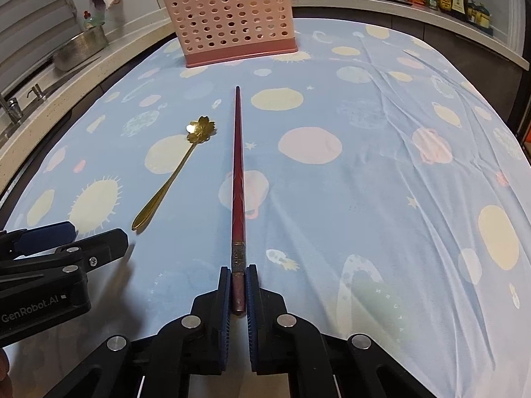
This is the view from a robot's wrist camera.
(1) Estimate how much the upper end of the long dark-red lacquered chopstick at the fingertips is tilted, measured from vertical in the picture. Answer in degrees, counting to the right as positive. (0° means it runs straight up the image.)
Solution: 0
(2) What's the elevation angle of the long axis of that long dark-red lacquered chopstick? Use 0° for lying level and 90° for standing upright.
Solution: 1 degree
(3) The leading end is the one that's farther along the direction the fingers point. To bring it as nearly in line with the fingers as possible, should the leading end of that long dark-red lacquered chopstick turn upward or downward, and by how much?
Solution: Turn it down by 40 degrees
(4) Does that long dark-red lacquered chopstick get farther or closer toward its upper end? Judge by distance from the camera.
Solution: Farther
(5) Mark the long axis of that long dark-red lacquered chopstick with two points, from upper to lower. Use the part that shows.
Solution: column 238, row 86 and column 238, row 314
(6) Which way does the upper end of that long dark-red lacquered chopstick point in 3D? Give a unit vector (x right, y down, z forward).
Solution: (-0.07, -0.78, 0.63)
